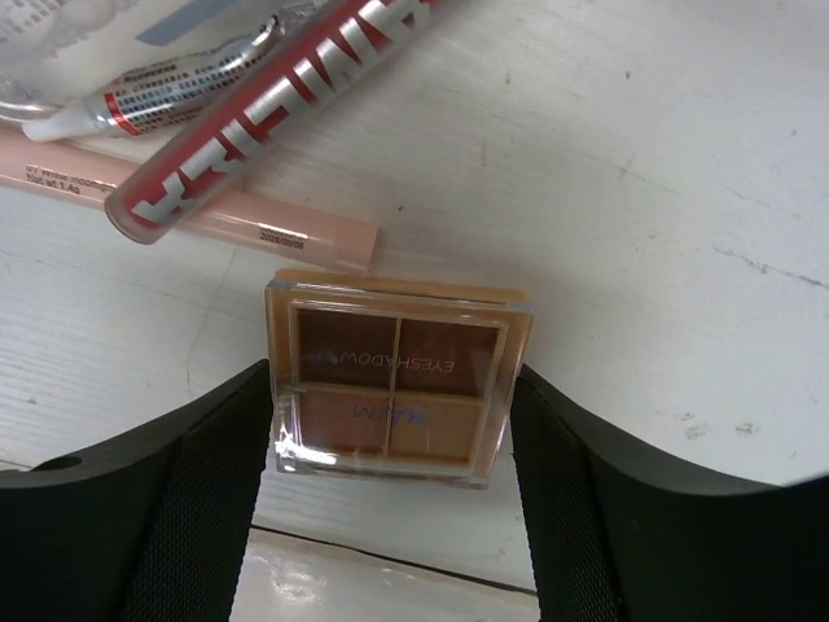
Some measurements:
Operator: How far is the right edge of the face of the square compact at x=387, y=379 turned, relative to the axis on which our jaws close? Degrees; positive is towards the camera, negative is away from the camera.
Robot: 1
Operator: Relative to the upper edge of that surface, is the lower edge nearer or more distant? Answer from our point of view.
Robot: More distant.
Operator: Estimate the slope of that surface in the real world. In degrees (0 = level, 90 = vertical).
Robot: 1°.
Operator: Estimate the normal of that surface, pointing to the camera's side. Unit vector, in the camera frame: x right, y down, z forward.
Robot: [-0.02, 0.53, -0.85]
